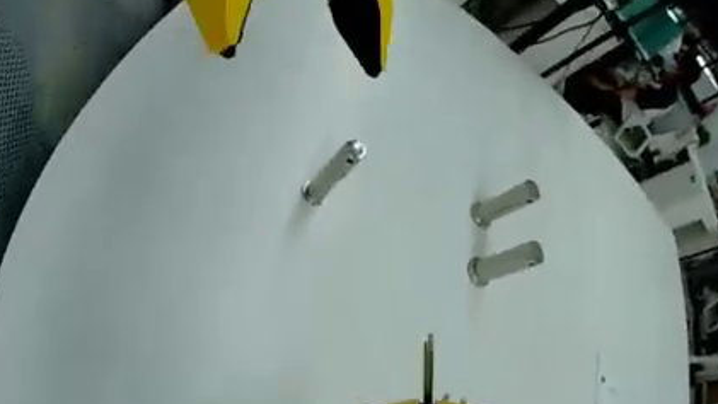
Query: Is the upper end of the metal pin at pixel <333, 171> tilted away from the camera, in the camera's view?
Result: no
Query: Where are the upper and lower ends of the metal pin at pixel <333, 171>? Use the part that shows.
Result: <361, 143> and <306, 200>
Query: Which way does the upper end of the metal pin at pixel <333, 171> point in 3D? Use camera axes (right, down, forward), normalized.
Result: [0.49, -0.39, -0.78]
